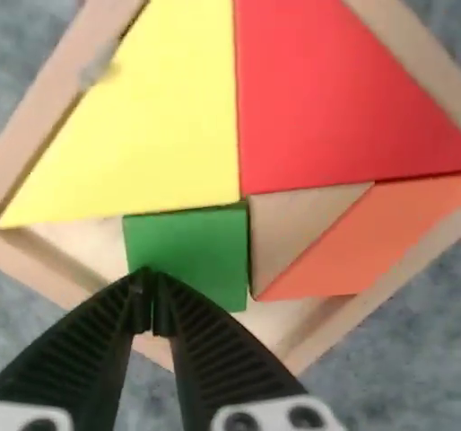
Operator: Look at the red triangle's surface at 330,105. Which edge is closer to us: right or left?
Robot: left
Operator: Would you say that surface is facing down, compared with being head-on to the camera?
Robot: yes
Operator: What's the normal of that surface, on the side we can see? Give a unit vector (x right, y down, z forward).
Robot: (0.16, 0.38, -0.91)
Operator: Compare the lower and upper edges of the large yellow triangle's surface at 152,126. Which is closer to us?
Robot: upper
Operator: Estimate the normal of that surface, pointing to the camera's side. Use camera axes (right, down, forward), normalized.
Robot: (0.12, 0.37, -0.92)
